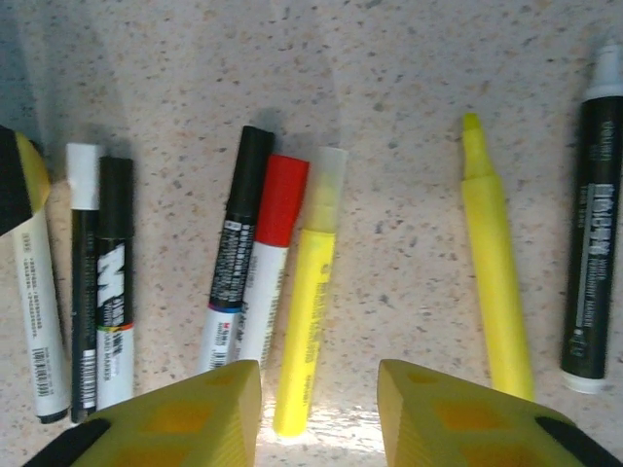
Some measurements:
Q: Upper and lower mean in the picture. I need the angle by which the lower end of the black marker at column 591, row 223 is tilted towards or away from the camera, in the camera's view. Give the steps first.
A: Ends: lower column 582, row 393; upper column 600, row 45
Axis, upper to lower (right, down, forward): x=-0.01, y=1.00, z=0.04
Result: 0 degrees
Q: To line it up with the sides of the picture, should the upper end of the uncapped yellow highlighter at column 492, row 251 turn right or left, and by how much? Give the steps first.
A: Ends: upper column 469, row 112; lower column 515, row 399
Result: Turn it 9 degrees right
